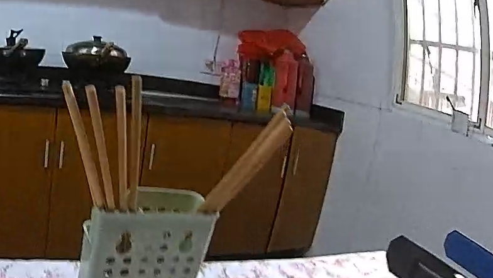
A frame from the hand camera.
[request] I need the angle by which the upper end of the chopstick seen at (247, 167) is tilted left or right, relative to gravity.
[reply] Right by 31 degrees
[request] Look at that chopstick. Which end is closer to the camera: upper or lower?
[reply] The upper end
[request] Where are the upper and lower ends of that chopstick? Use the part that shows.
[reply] (290, 116) and (201, 215)
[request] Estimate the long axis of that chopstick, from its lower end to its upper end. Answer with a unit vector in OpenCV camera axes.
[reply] (0.67, -0.73, -0.13)
